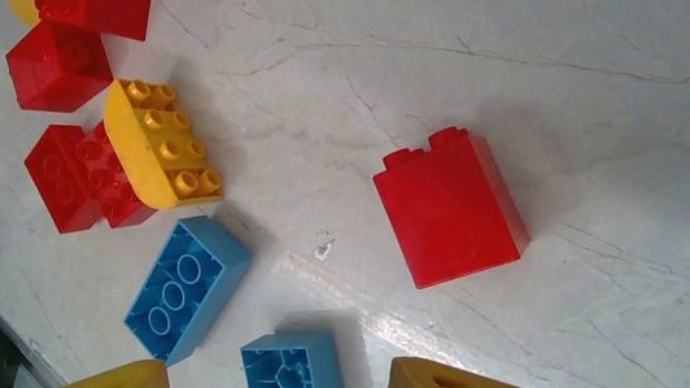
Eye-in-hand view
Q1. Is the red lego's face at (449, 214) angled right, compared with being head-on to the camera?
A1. nope

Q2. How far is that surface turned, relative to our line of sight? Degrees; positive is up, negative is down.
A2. -6

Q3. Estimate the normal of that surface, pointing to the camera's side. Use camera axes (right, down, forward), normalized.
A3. x=-0.39, y=0.06, z=-0.92

